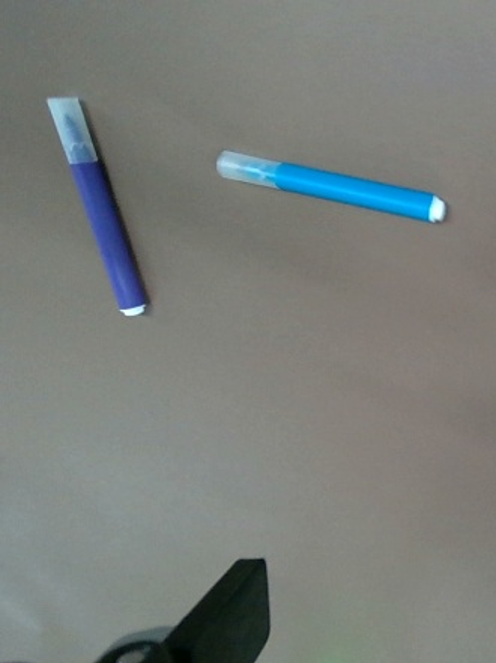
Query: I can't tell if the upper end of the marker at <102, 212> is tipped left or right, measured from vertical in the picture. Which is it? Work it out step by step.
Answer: Ends: upper <61, 97>; lower <137, 314>
Result: Left.
